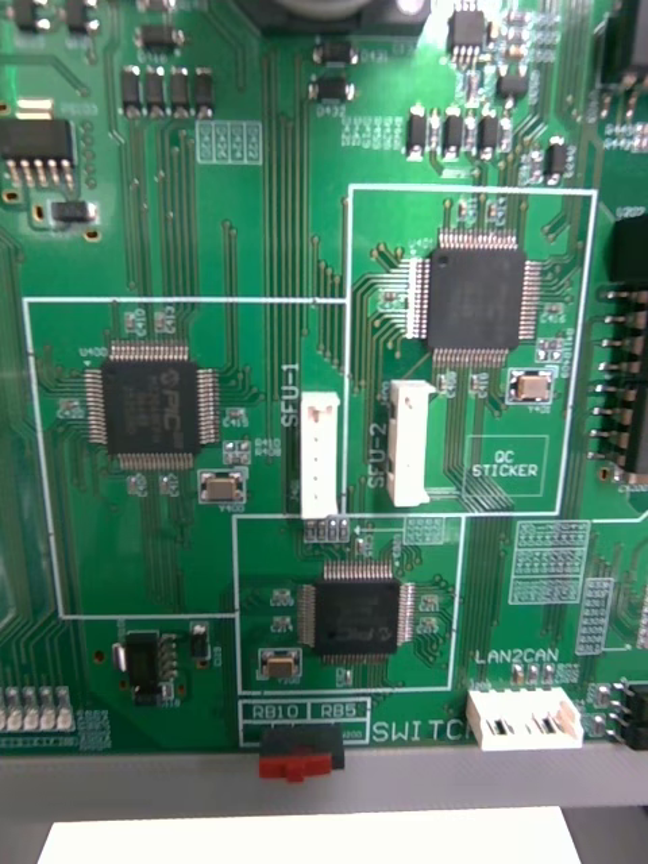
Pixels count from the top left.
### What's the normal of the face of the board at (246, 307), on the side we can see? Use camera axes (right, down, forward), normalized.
(0.06, 0.23, -0.97)

